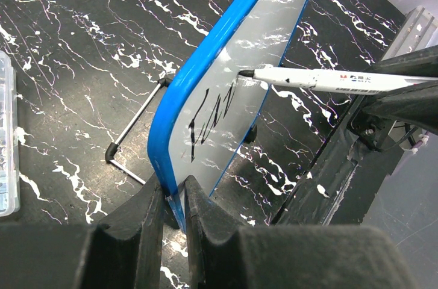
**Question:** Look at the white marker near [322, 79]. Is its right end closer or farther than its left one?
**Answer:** farther

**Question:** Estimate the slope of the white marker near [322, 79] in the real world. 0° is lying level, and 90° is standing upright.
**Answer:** 13°

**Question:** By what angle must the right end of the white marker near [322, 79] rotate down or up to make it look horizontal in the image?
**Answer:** turn it 5° up

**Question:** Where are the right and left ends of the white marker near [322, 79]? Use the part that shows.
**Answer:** [434, 88] and [238, 72]

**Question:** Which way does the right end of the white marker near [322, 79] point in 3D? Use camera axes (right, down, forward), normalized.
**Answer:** (0.99, 0.09, 0.12)

